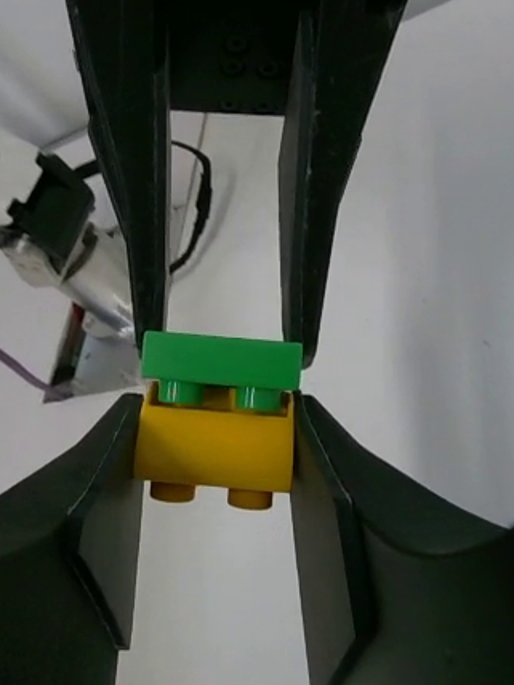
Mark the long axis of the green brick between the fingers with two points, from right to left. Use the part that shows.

(300, 367) and (143, 356)

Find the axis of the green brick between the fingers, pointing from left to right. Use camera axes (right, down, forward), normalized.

[1.00, 0.07, 0.00]

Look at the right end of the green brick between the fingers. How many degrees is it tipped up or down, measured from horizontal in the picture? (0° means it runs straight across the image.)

4 deg down.

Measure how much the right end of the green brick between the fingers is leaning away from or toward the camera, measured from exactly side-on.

3 deg toward.

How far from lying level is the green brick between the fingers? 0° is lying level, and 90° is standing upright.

33 deg.

